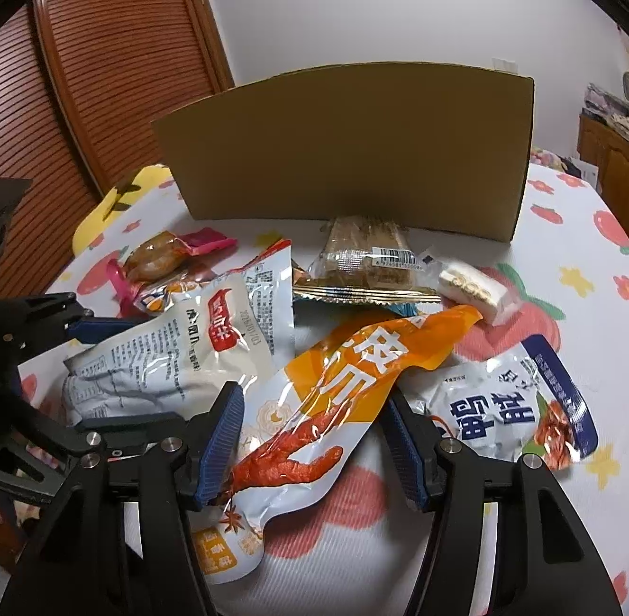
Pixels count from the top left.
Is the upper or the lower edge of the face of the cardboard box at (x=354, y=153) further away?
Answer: The lower edge
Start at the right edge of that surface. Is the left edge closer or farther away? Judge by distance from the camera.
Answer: Farther away
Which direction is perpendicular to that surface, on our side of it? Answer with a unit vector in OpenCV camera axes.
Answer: x=-0.35, y=0.76, z=-0.54
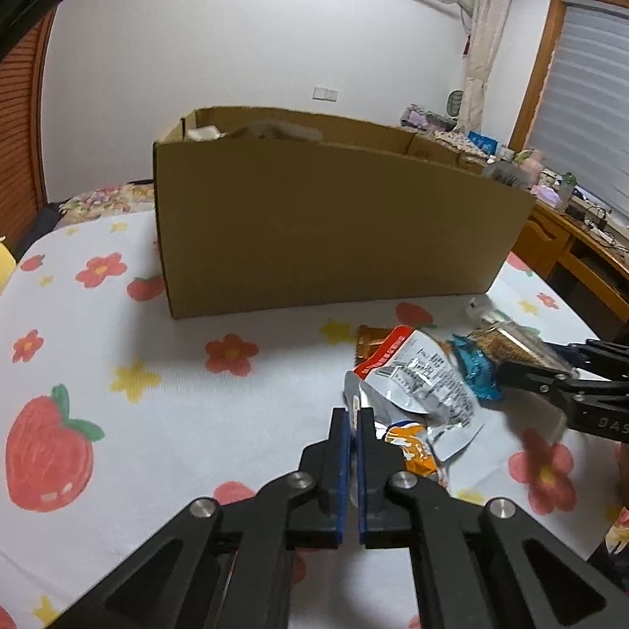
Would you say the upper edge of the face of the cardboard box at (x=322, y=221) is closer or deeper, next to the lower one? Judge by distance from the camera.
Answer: Closer
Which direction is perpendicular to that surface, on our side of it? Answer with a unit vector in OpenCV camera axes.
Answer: x=0.29, y=0.69, z=-0.67
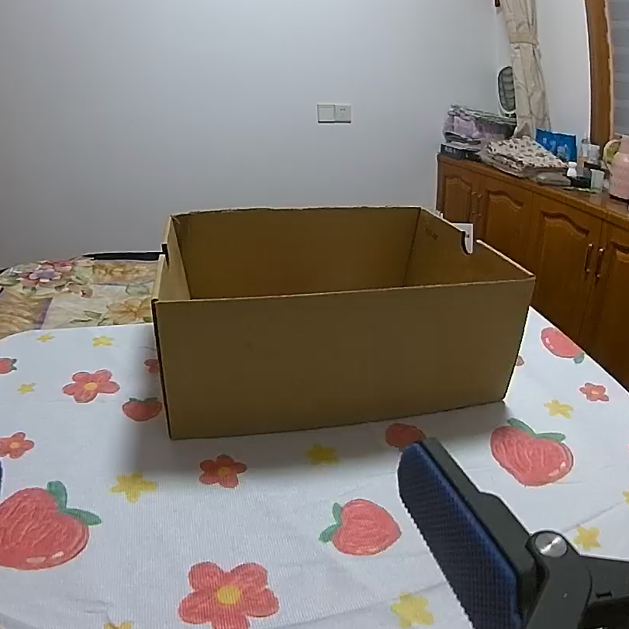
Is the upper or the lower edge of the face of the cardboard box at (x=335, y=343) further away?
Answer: The lower edge
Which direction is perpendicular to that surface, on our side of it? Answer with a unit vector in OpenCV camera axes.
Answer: x=0.23, y=0.48, z=-0.85
